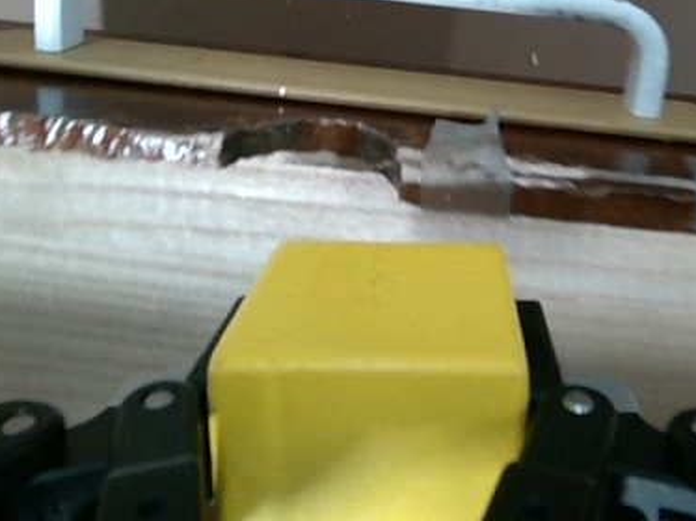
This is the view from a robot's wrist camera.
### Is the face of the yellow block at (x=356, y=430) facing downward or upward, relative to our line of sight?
down

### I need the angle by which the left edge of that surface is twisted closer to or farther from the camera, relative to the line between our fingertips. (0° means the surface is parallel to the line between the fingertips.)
0 degrees

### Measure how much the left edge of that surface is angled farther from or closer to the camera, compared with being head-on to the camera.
6 degrees farther

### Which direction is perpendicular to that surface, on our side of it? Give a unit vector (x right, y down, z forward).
(-0.11, 0.33, -0.94)

